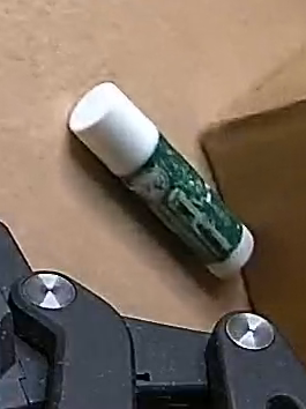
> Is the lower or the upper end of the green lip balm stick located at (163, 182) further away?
the lower end
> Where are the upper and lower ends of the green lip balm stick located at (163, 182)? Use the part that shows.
(80, 99) and (244, 266)
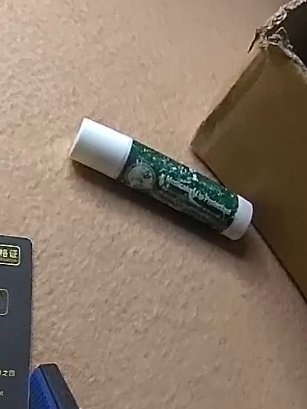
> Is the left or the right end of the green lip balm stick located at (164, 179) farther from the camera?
the right end
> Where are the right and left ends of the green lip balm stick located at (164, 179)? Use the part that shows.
(251, 226) and (75, 137)
